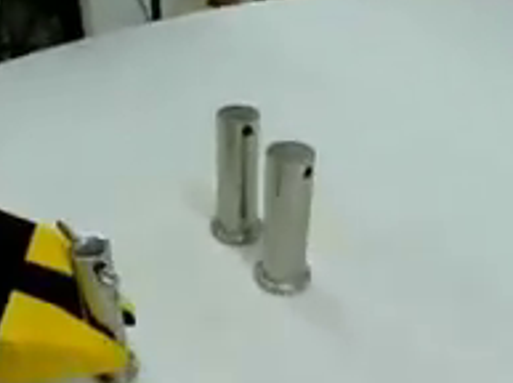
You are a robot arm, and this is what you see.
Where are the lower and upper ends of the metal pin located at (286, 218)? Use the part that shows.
(280, 292) and (291, 143)

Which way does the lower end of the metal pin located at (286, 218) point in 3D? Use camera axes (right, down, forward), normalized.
[-0.03, 0.85, 0.53]

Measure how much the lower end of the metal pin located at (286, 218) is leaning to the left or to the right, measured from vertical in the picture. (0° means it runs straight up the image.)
4° left

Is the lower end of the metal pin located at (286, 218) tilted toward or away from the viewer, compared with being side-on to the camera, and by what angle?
35° away

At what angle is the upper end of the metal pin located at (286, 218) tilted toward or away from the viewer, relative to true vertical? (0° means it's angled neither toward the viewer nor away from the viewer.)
1° away

